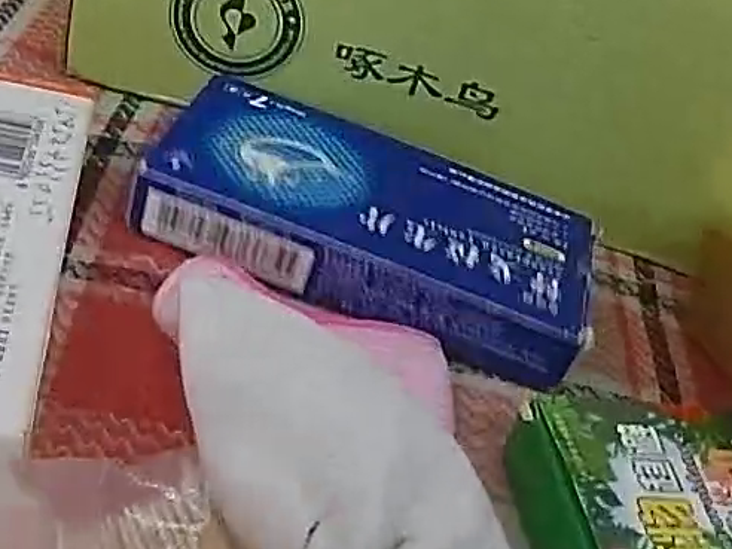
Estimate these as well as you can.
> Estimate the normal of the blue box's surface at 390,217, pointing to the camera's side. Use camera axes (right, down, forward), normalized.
(0.29, -0.74, -0.61)
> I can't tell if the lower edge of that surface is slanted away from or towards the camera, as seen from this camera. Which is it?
towards the camera
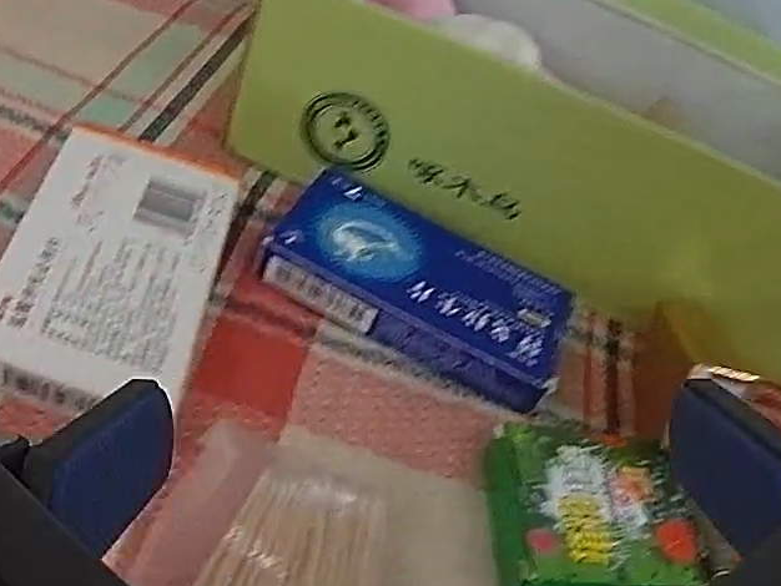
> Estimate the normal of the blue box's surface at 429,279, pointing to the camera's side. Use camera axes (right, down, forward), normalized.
(0.31, -0.67, -0.67)
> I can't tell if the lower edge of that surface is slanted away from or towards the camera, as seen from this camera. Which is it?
towards the camera
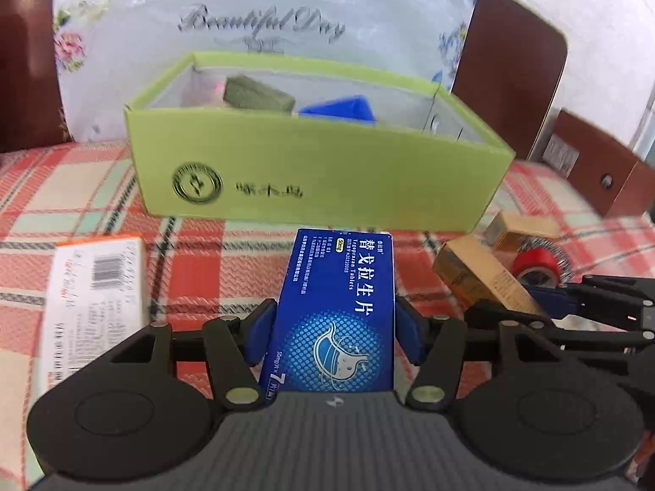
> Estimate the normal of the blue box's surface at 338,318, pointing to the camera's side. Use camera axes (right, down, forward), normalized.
(-0.01, -0.72, -0.69)
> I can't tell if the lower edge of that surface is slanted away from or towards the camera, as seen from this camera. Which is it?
towards the camera
